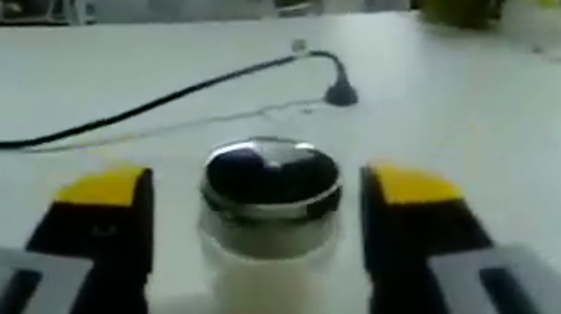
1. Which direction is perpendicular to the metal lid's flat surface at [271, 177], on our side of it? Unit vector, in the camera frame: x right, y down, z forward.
x=0.06, y=-0.81, z=-0.58
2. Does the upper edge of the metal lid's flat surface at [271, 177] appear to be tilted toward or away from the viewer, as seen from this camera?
Away from the viewer.
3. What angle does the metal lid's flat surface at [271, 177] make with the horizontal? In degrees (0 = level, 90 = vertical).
6°.
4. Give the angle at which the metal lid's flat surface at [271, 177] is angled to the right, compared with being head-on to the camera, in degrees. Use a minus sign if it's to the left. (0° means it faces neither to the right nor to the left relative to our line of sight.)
4
